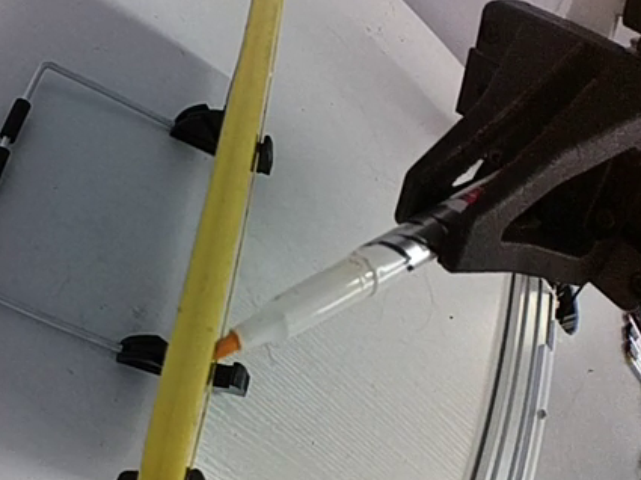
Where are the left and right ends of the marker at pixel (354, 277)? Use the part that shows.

(215, 360) and (488, 186)

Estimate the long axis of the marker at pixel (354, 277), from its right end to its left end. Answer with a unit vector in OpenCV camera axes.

x=-0.77, y=0.43, z=-0.47

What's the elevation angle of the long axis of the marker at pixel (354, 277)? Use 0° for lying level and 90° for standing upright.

19°

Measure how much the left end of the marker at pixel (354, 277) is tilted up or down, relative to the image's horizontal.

down by 32°

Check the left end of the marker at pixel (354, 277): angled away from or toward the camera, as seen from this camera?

toward

